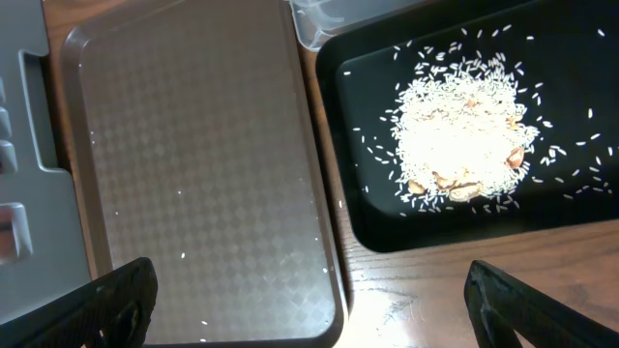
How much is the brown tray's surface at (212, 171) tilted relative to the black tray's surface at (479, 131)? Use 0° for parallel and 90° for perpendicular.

0°.

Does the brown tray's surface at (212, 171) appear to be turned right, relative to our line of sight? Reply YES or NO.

NO

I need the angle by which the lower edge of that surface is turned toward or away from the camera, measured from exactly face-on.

2° away from the camera.

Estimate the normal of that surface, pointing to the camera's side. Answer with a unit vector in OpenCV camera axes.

x=-0.27, y=0.04, z=-0.96

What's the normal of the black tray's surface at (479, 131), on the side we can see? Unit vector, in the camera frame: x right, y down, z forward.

x=-0.27, y=0.04, z=-0.96

